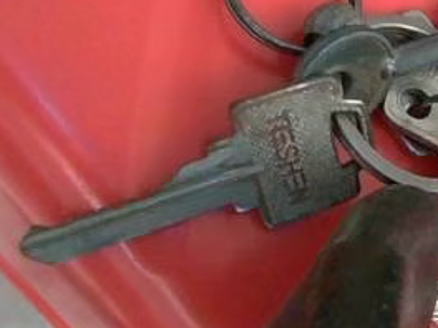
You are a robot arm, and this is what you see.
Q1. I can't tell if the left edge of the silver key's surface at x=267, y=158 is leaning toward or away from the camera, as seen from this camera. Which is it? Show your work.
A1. Normal (right, down, forward): (0.09, -0.06, -0.99)
Result: toward the camera

